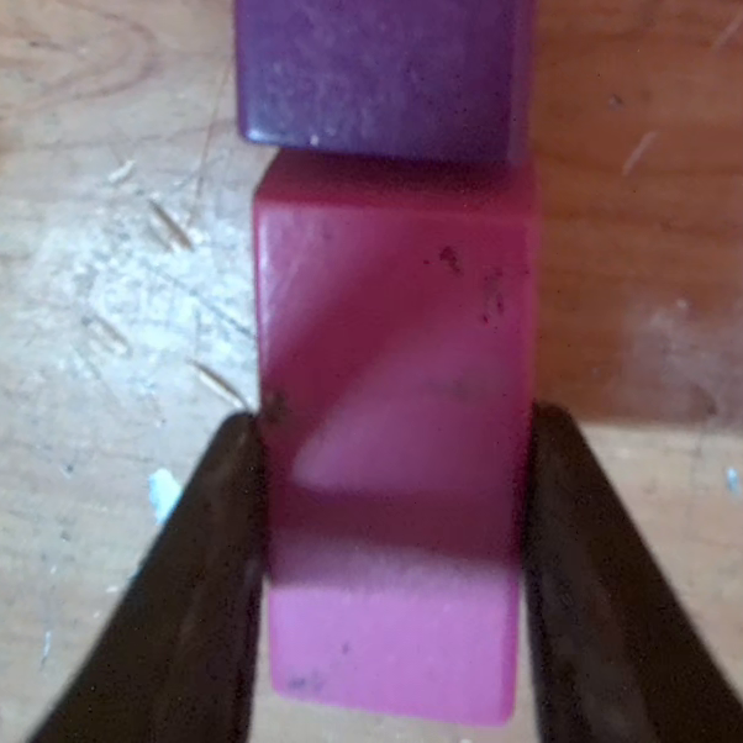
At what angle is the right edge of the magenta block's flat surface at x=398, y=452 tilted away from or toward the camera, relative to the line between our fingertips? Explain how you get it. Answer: Normal (right, down, forward): (-0.16, 0.55, -0.82)
Line between the fingertips: (1.00, 0.02, -0.03)
Result: Toward by 7°.
